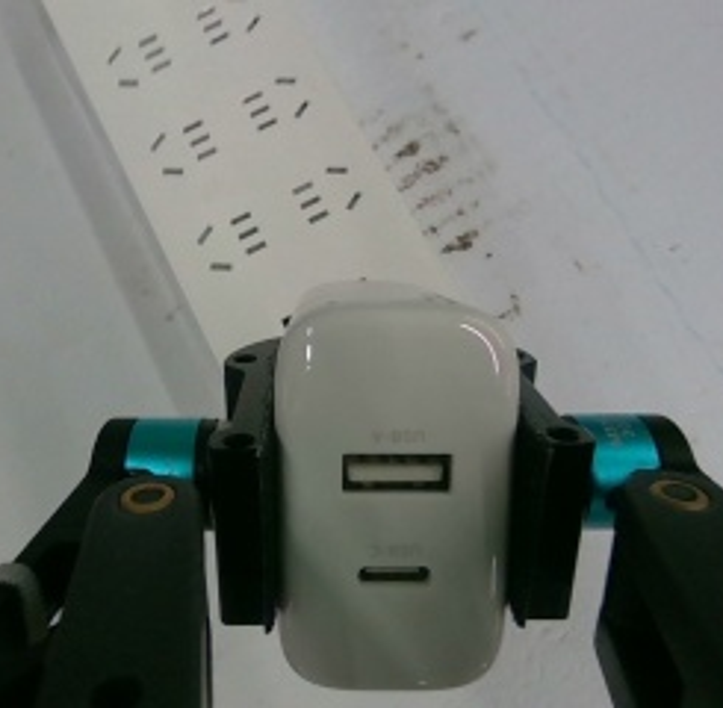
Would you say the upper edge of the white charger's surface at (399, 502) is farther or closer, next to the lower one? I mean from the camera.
Closer.
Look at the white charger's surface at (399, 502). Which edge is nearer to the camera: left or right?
The left edge.
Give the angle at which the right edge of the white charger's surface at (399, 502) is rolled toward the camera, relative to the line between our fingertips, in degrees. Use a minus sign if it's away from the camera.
1
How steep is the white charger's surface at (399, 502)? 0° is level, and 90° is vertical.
19 degrees.
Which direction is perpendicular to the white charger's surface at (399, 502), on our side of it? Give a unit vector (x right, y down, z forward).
x=0.08, y=0.14, z=-0.99
